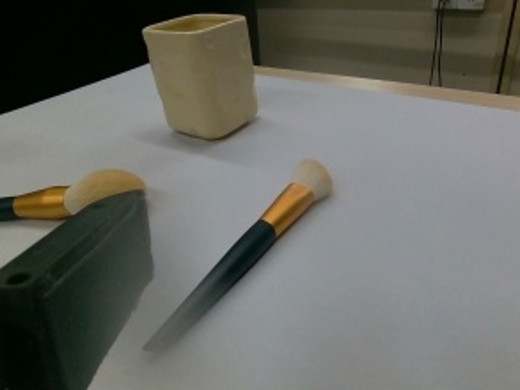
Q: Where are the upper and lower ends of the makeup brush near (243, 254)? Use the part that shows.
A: (324, 168) and (150, 353)
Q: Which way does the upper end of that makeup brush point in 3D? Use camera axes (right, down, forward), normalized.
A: x=0.59, y=-0.57, z=0.57
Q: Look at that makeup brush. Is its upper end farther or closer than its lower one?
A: Farther.
